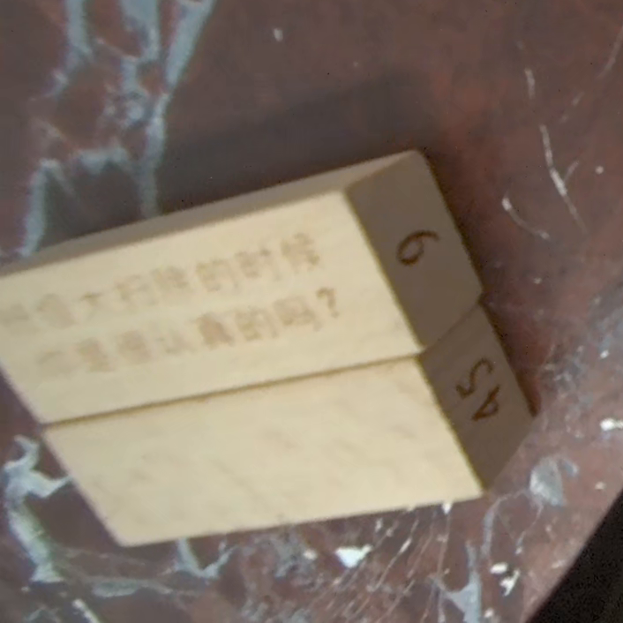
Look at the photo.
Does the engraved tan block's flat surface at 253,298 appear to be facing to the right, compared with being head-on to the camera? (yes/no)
no
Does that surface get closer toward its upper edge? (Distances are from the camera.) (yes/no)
yes
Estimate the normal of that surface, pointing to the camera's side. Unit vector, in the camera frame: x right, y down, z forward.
[-0.66, 0.52, -0.55]
